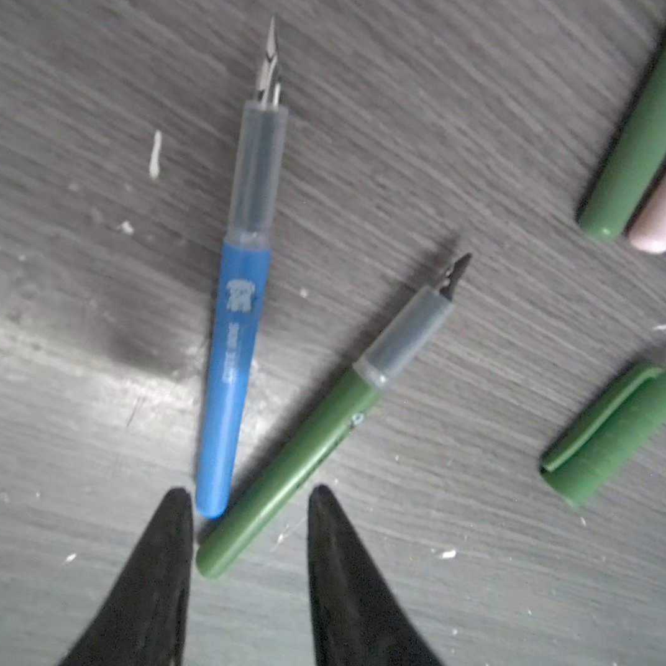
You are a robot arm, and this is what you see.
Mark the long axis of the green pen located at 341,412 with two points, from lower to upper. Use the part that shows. 200,573 and 475,258
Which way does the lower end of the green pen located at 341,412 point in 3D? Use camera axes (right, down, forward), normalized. x=-0.66, y=0.74, z=0.12
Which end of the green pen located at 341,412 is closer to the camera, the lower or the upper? the upper end
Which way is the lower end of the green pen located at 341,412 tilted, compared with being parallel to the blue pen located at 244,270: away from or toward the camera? toward
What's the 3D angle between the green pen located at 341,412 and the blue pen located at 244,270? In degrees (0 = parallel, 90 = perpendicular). 31°
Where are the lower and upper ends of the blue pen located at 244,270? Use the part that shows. 210,517 and 279,18
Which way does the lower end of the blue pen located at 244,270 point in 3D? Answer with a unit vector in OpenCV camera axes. x=-0.21, y=0.91, z=0.37
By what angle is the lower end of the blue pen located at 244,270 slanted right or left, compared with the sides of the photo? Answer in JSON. {"direction": "left", "degrees": 8}
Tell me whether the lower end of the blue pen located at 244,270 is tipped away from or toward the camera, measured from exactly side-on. away
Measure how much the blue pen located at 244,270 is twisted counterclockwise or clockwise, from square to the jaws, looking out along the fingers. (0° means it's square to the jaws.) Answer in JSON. {"direction": "clockwise", "degrees": 8}
